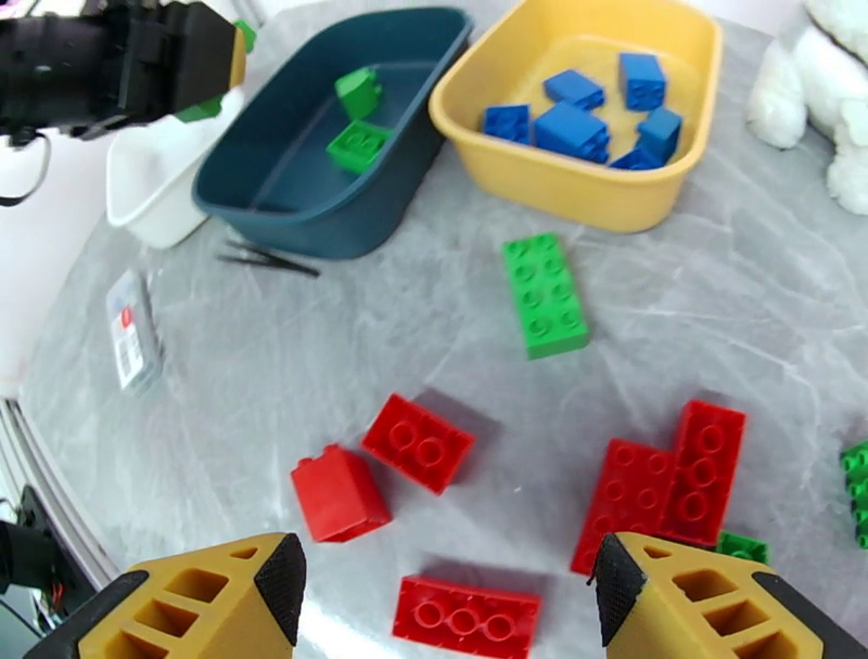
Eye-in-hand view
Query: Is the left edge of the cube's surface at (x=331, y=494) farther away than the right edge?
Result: Yes.
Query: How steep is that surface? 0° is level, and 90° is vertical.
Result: 1°.
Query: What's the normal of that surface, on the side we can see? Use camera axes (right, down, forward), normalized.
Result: x=-0.26, y=-0.42, z=-0.87
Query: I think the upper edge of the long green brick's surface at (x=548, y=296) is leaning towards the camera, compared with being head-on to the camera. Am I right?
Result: No.
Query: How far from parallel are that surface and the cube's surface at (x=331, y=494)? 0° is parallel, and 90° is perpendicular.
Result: 2°.
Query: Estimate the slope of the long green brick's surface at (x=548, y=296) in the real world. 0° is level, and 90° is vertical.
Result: 1°.
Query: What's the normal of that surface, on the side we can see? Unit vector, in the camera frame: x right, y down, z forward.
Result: x=-0.27, y=-0.40, z=-0.88
